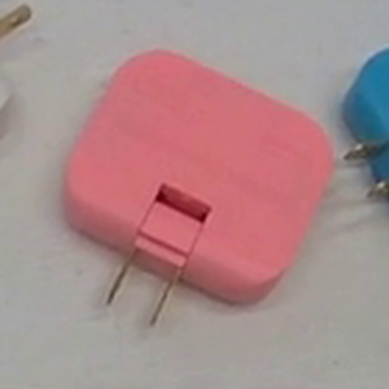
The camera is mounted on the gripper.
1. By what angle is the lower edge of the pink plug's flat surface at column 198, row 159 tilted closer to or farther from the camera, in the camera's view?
30 degrees closer to the camera
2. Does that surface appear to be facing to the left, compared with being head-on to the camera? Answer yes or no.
no
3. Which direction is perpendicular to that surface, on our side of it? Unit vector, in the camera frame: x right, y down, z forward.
x=0.19, y=-0.46, z=-0.87
